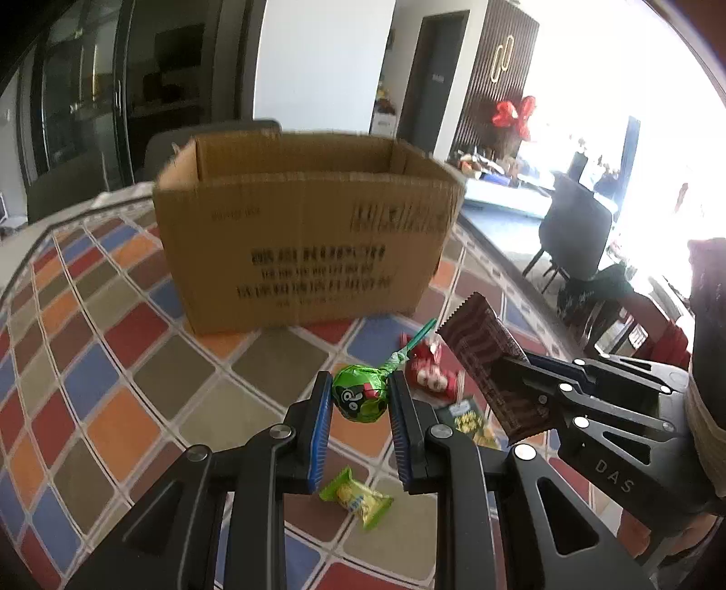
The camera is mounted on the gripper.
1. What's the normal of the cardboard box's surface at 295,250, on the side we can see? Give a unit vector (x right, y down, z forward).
[0.28, 0.71, -0.64]
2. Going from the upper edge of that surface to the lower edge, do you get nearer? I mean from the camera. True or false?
False
